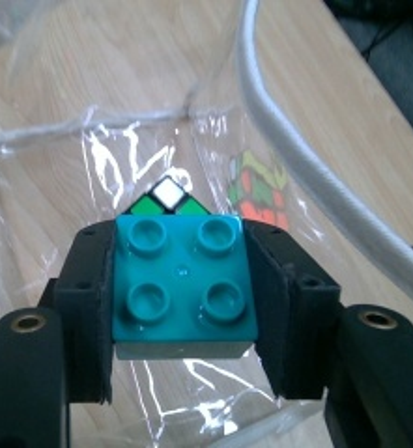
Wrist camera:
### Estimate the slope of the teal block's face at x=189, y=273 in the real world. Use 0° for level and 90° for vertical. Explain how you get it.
Normal (right, down, forward): x=0.14, y=-0.53, z=-0.84
Up: x=0.33, y=-0.38, z=-0.86
Result: 14 deg.

